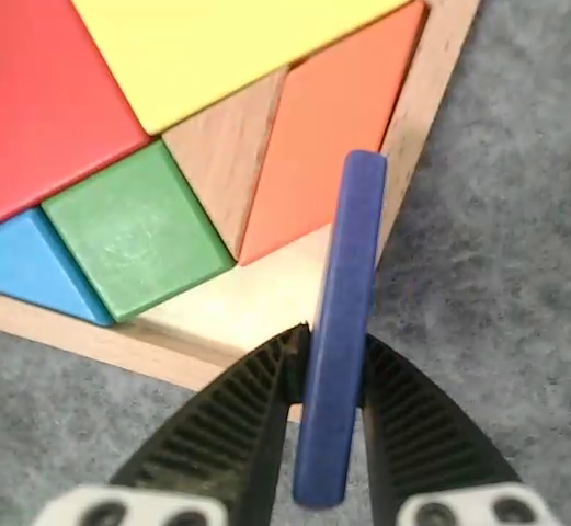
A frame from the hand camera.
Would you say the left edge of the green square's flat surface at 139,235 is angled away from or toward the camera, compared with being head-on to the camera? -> Away
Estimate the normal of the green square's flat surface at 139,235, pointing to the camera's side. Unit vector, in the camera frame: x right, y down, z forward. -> x=-0.16, y=0.27, z=-0.95
